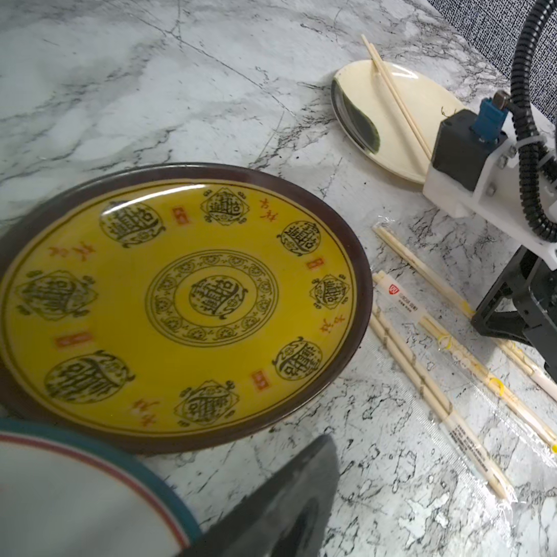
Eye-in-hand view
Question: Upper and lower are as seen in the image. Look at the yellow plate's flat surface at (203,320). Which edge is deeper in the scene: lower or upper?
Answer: upper

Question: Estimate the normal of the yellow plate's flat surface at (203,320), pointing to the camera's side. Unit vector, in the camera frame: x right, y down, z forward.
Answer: x=0.06, y=-0.46, z=-0.88

